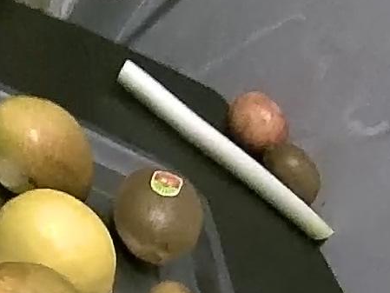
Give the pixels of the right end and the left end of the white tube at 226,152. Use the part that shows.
328,240 and 117,71
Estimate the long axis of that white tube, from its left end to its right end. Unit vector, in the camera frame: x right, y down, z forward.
[0.78, 0.59, 0.21]
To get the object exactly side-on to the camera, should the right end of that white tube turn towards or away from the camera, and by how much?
Turn it 15 deg towards the camera.
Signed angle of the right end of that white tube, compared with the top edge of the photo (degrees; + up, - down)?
-39
